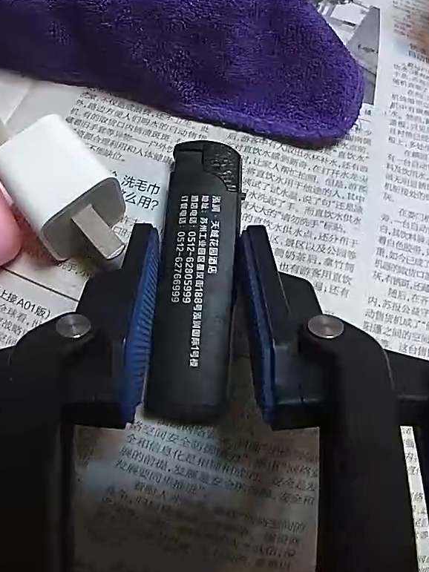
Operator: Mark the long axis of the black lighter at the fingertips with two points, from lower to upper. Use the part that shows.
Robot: (180, 421) and (209, 140)
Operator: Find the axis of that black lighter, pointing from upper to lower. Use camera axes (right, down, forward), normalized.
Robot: [-0.08, 0.96, -0.28]
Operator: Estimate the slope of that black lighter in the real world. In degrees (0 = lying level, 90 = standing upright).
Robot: 0°
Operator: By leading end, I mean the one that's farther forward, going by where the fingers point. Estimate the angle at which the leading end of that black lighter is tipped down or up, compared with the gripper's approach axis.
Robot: 39° up
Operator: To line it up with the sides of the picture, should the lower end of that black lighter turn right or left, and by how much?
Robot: turn it 6° right
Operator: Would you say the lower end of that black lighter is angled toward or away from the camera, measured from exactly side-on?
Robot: toward
